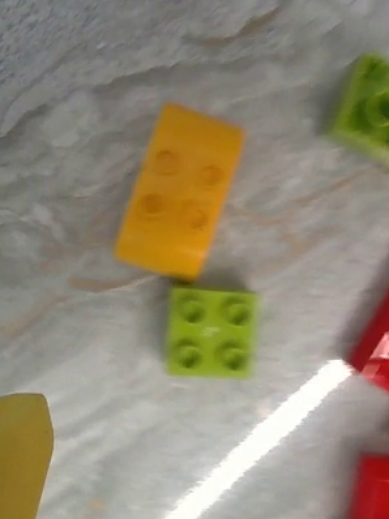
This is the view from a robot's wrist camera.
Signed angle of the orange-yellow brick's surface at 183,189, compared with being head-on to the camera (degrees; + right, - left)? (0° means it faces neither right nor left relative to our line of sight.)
3
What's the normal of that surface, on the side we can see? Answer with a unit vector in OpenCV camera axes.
(0.07, 0.02, -1.00)
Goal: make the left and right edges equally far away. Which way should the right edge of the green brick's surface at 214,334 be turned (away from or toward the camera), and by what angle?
Turn it 5° toward the camera
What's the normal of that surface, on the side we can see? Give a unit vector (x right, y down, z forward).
(0.05, 0.06, -1.00)
